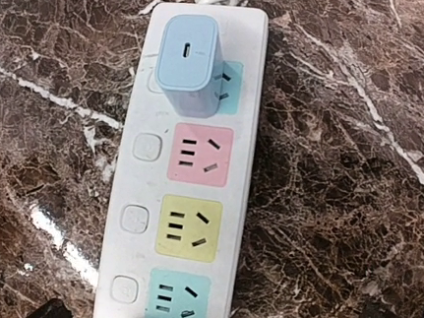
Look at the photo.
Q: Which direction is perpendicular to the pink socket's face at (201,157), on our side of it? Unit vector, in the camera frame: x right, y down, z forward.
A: (-0.10, -0.19, -0.98)
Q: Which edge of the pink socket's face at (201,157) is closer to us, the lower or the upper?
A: lower
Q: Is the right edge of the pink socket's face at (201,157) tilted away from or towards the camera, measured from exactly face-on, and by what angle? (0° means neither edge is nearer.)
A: towards by 8 degrees
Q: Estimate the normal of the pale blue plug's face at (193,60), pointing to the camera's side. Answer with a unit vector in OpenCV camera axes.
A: (-0.11, -0.19, -0.98)
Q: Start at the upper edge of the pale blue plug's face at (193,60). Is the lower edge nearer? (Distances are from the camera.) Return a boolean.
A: true
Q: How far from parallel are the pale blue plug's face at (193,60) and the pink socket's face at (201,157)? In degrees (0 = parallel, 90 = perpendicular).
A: 1 degree
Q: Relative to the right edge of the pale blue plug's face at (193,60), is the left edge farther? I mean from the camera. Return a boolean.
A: true
